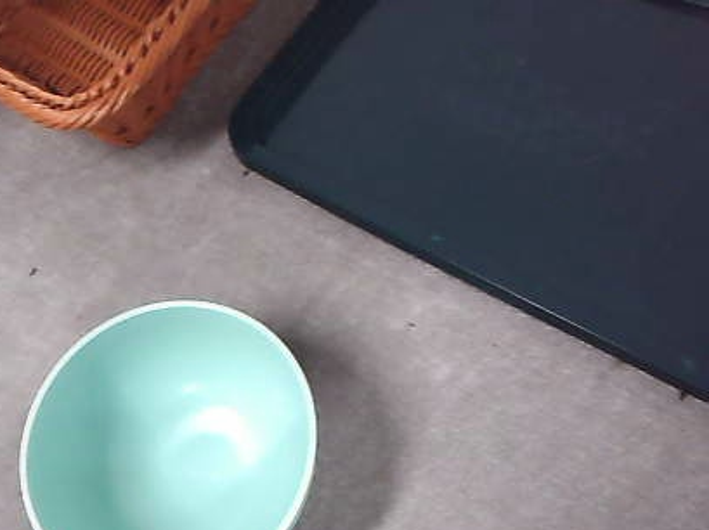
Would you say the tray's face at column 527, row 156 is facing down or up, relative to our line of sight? up
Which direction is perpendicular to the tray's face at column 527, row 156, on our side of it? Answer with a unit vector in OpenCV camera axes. (-0.13, -0.49, -0.86)
